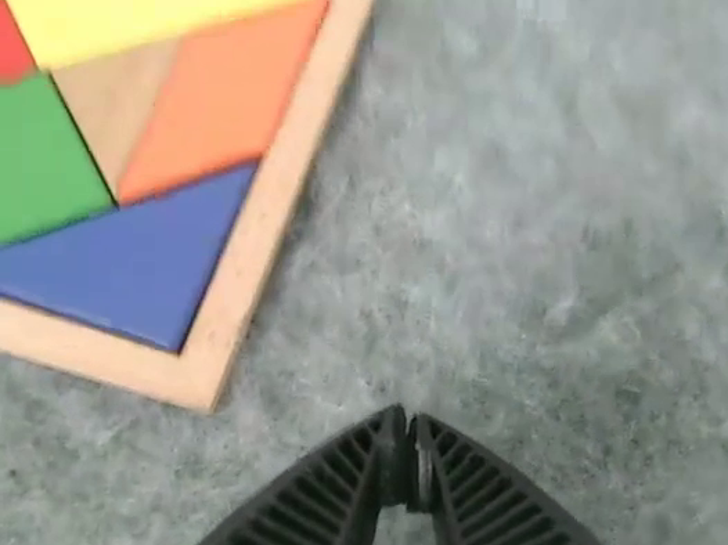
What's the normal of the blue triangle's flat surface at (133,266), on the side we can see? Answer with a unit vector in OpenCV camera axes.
[0.08, -0.31, -0.95]
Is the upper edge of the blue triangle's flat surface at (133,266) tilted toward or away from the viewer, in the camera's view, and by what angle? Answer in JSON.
{"direction": "away", "degrees": 19}
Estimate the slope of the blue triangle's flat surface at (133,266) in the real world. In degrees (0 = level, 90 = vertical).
1 deg.
